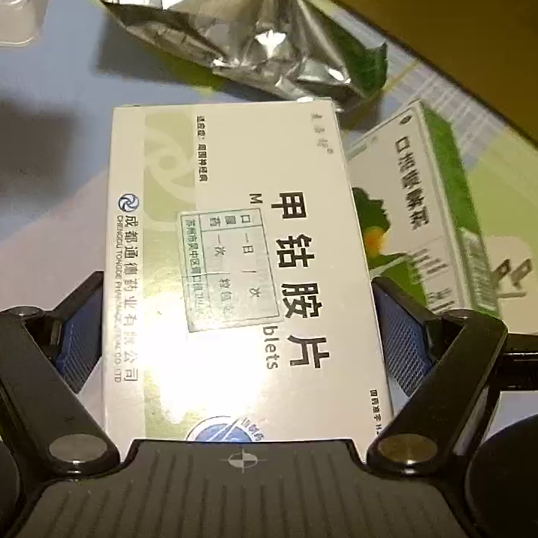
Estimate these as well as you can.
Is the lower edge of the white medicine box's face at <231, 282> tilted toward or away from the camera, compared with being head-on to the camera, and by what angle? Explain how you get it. Normal (right, down, forward): x=0.07, y=-0.39, z=-0.92
Result: 21 deg toward the camera.
